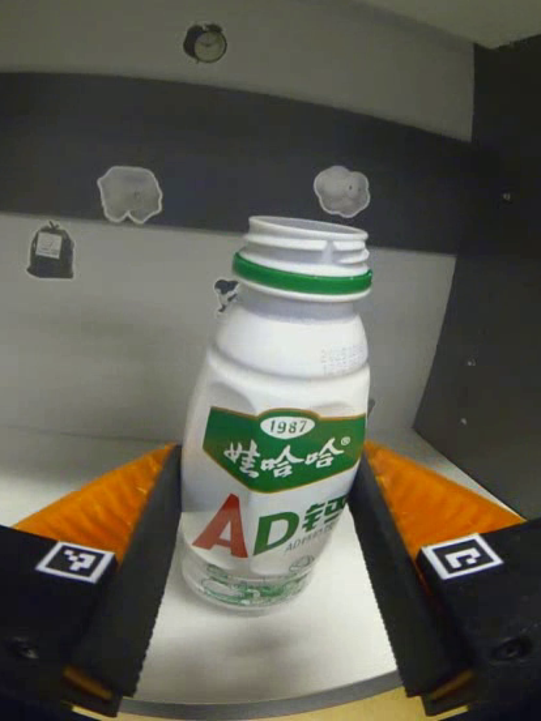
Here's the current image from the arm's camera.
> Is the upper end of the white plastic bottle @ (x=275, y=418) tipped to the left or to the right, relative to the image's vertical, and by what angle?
Right by 13°
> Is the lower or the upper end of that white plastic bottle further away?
Lower
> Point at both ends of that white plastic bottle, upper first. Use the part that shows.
(x=316, y=221) and (x=226, y=608)
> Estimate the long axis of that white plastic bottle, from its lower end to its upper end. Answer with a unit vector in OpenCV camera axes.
[0.16, -0.93, -0.33]
